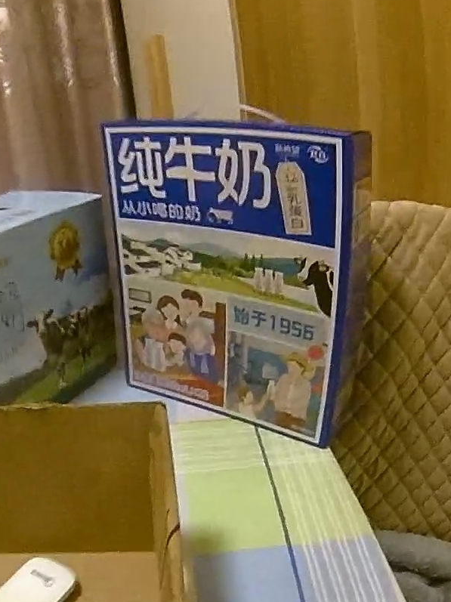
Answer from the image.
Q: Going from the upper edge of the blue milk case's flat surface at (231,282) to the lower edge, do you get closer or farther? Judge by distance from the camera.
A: farther
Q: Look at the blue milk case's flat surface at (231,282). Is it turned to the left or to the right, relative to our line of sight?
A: left
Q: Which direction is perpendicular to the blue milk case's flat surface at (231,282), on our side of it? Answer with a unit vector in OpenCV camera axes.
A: [-0.43, 0.32, -0.85]
